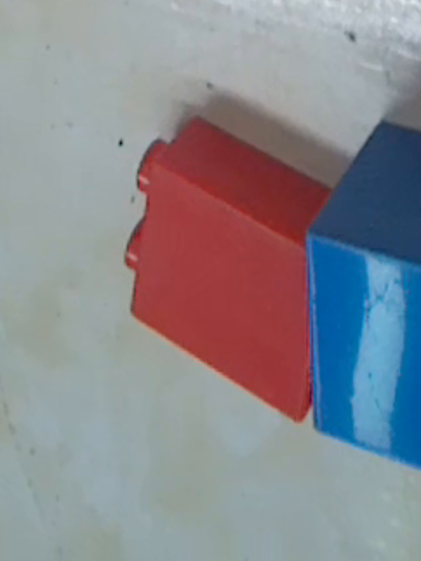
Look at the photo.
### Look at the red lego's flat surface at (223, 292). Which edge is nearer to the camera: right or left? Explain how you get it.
Normal (right, down, forward): x=-0.51, y=0.52, z=-0.69
Result: The right edge

